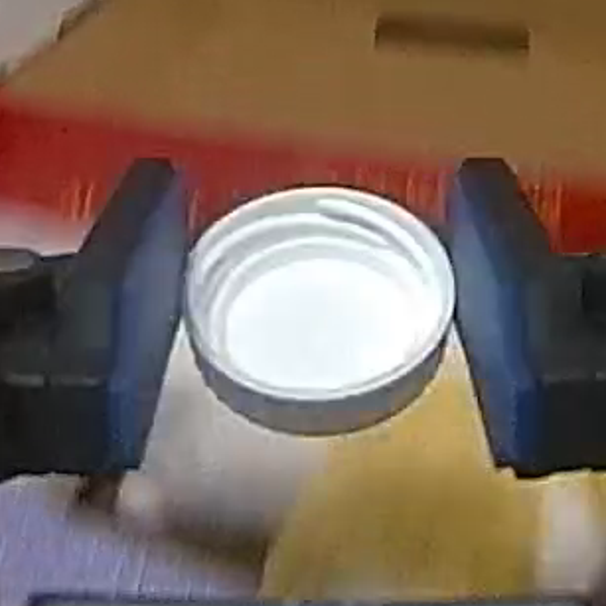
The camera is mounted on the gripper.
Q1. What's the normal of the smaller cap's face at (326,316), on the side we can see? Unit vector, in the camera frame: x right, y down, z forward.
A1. (-0.10, -0.48, -0.87)

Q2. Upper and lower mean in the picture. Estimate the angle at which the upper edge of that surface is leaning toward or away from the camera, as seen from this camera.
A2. Away by 29 degrees

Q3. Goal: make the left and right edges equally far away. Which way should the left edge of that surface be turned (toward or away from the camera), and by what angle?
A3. Turn it toward the camera by 6 degrees

